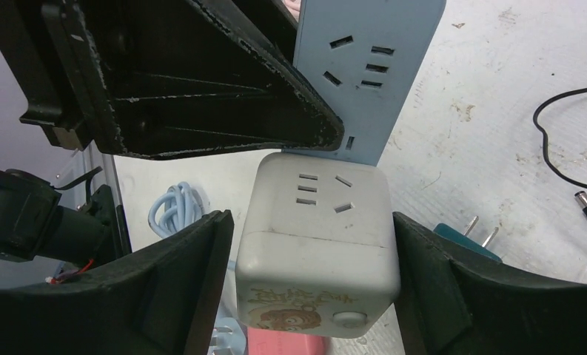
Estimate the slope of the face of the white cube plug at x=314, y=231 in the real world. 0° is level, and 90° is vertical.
38 degrees

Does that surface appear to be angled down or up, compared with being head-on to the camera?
up

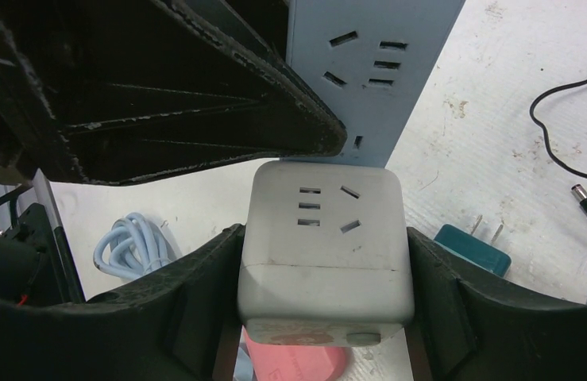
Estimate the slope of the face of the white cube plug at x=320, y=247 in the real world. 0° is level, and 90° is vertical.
29 degrees

